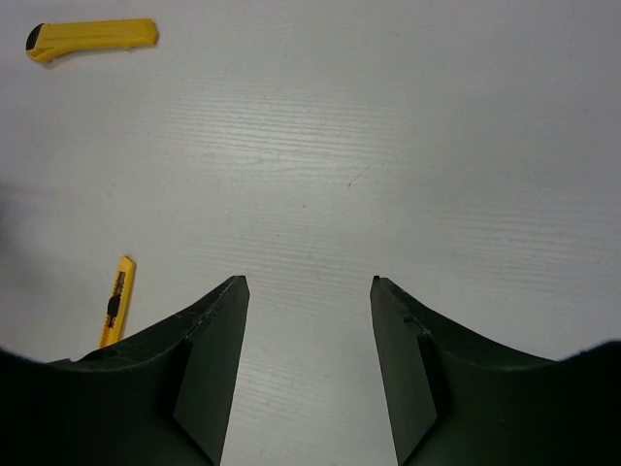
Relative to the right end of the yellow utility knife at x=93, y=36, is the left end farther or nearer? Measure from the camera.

farther

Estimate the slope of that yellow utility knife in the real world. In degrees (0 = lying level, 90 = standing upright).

4°

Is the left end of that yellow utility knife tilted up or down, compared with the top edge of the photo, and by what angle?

down by 5°

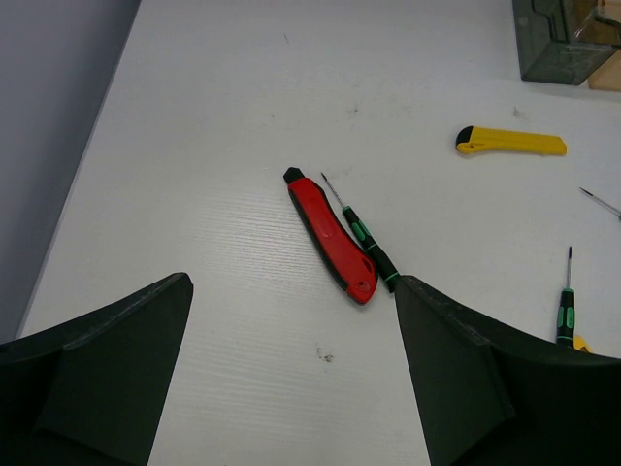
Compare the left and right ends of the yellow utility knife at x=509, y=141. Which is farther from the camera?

the right end

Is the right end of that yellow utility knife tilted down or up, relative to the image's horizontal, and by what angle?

down by 4°

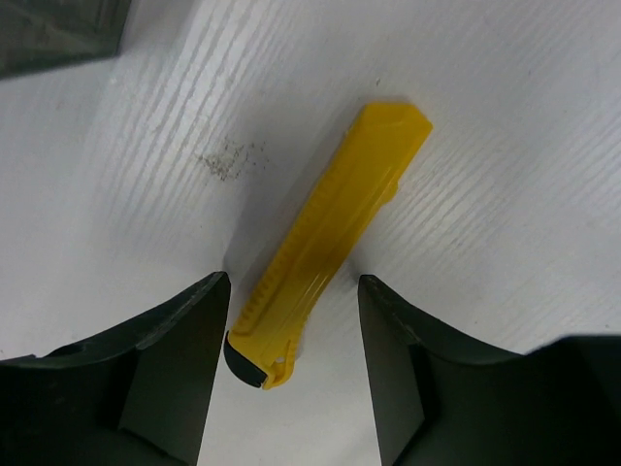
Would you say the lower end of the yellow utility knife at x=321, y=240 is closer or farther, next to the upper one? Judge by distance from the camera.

farther

